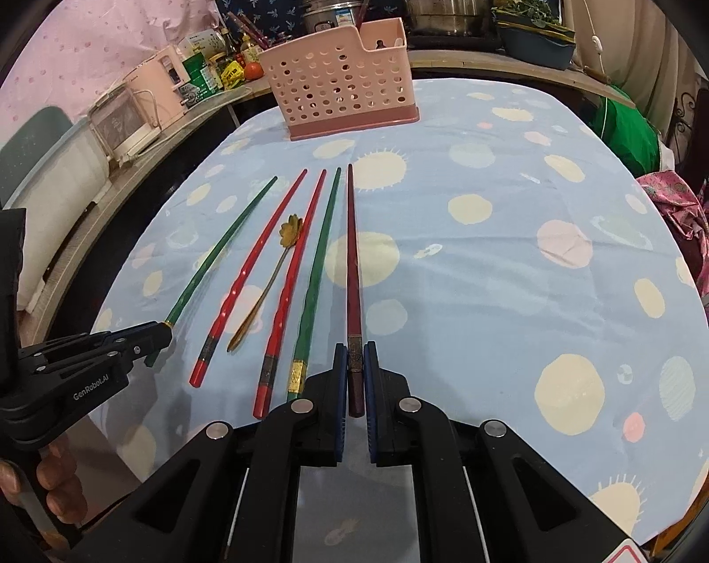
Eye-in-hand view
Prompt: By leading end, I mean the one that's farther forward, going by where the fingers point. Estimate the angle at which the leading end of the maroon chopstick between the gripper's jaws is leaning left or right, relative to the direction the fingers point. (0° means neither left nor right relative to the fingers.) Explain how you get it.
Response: Ends: upper [349, 164]; lower [357, 417]
Axis, lower to upper (right, down, forward): [-0.02, -0.69, 0.72]
Fingers: [0.00, -0.24, 0.97]
Result: 2° left

